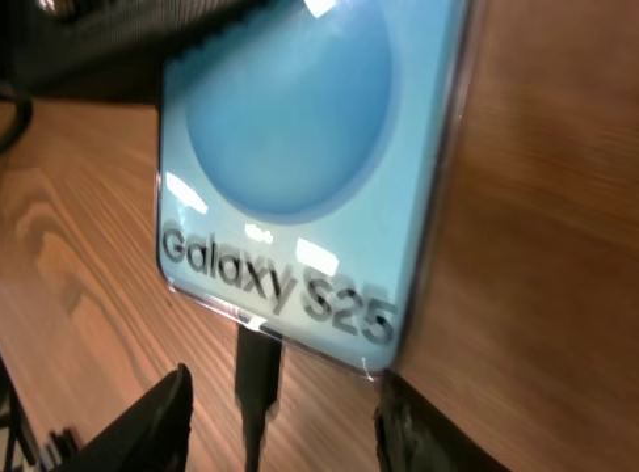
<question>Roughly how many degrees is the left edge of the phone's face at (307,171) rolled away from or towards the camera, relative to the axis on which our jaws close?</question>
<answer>35° away from the camera</answer>
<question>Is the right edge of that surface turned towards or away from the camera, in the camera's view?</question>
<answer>towards the camera</answer>
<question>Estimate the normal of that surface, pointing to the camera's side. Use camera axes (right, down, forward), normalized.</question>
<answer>x=-0.51, y=0.16, z=-0.85</answer>
